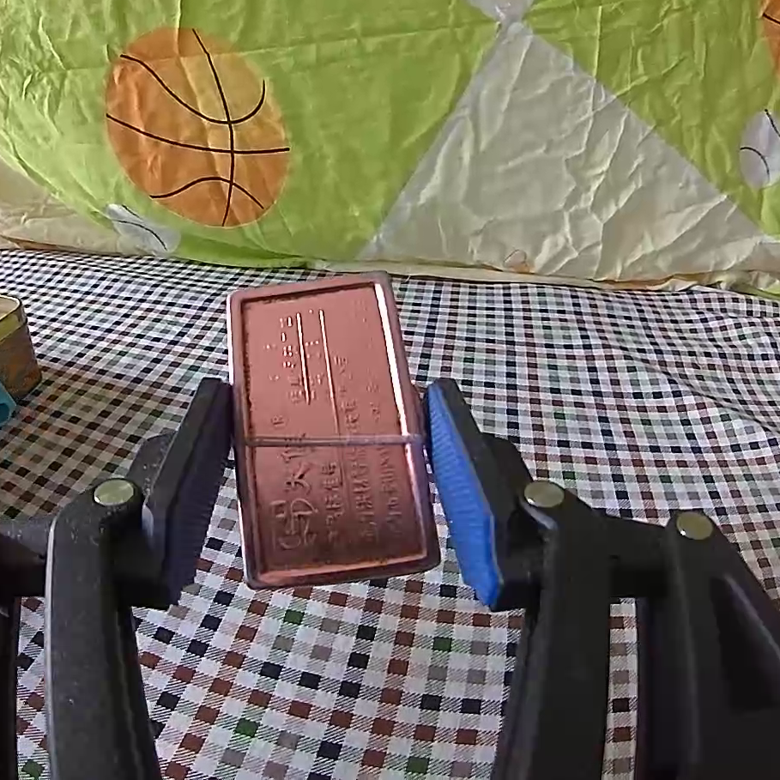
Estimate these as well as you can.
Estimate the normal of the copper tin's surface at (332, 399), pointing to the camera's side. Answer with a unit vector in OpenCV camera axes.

(0.05, -0.32, -0.95)

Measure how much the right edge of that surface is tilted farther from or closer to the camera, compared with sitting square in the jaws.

Closer to the camera by 4 degrees

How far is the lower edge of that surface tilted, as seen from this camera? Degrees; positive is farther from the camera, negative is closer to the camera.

-18

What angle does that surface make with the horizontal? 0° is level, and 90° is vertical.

35 degrees

